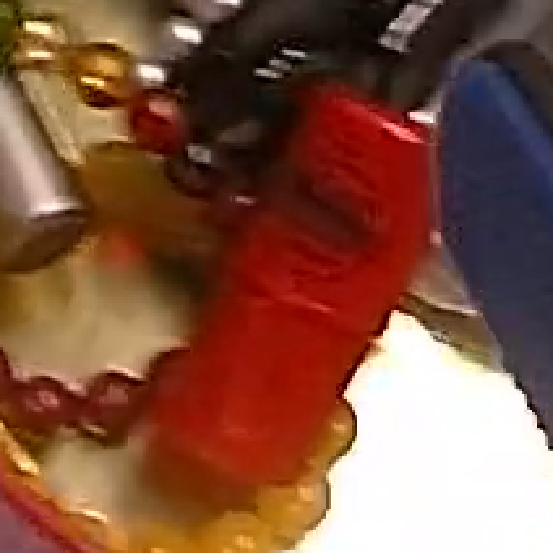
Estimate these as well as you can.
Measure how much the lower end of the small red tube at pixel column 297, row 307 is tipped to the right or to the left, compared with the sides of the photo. 25 deg to the left
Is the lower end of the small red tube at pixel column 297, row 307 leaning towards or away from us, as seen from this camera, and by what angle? 14 deg away from us
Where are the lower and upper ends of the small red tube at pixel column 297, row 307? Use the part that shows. column 199, row 507 and column 386, row 102
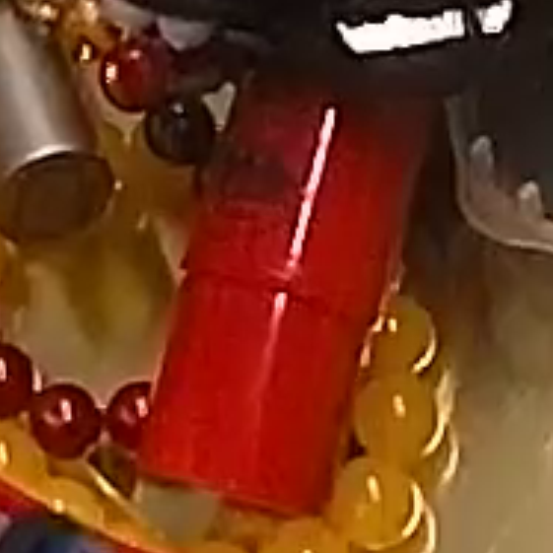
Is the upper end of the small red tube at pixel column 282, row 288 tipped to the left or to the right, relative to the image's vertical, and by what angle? 14 deg to the right
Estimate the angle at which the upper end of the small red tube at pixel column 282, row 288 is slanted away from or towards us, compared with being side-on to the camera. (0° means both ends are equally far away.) 5 deg away from us
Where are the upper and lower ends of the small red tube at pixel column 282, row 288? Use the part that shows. column 339, row 74 and column 229, row 502
